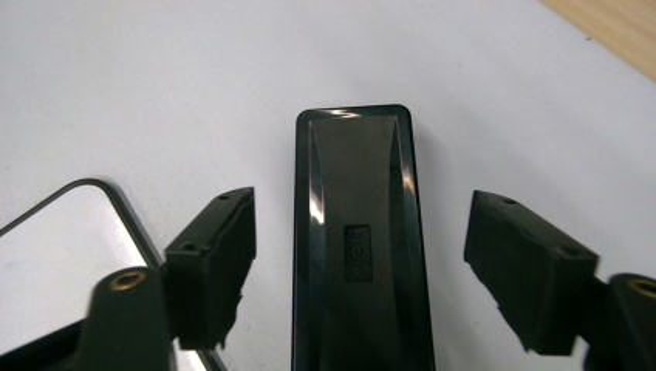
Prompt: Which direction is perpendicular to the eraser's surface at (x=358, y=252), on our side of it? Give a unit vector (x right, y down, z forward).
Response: x=-0.09, y=-0.30, z=-0.95

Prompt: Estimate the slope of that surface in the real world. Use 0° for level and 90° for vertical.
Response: 1°

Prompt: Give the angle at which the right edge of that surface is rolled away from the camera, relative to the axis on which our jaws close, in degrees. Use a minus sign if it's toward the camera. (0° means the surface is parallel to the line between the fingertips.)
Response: -6

